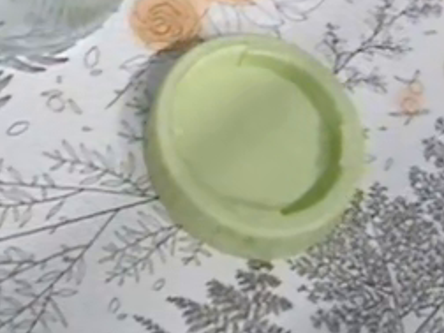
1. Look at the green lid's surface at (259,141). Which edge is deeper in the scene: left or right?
The right edge.
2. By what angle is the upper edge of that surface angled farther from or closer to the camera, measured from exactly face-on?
30 degrees farther from the camera.
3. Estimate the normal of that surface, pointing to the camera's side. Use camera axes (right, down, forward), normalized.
x=0.26, y=-0.46, z=-0.85
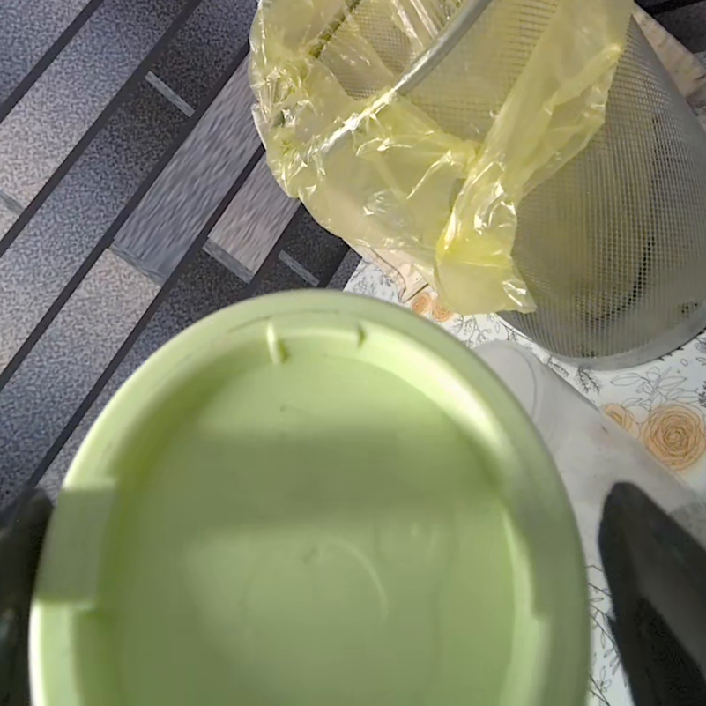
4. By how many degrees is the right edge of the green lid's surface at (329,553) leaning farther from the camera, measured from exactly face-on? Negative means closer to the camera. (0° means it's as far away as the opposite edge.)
0
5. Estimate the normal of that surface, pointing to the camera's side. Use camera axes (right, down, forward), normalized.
x=0.04, y=-0.17, z=-0.98
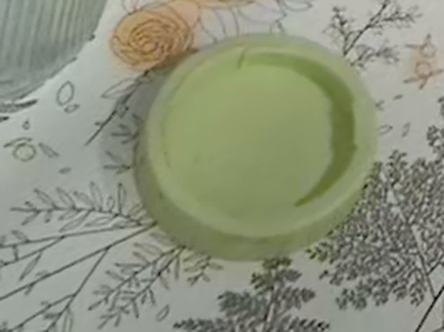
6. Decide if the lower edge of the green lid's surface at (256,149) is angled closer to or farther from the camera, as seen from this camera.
Closer to the camera.
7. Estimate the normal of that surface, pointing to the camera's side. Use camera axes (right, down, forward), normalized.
x=0.19, y=-0.49, z=-0.85
